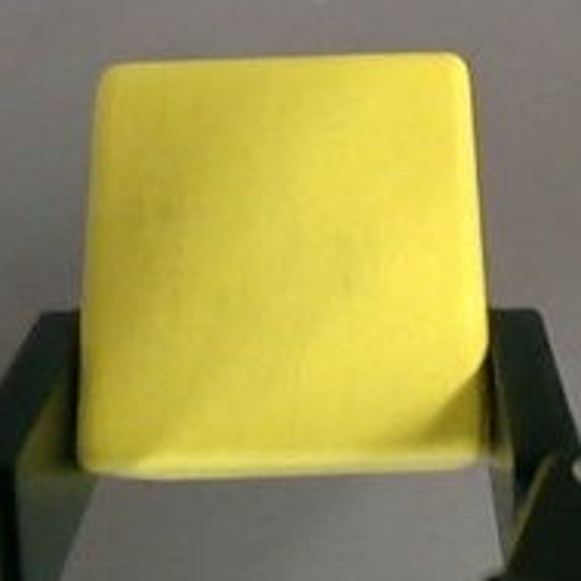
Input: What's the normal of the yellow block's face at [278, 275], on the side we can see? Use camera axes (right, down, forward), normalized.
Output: (-0.07, -0.04, -1.00)
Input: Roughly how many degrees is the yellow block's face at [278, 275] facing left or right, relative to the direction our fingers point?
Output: left by 1°
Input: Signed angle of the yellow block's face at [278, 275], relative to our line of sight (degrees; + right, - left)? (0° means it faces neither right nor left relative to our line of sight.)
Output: -5
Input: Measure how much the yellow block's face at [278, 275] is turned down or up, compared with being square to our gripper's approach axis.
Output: up by 26°
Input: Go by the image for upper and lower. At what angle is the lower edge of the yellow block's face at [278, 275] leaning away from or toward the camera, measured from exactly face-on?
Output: toward by 3°
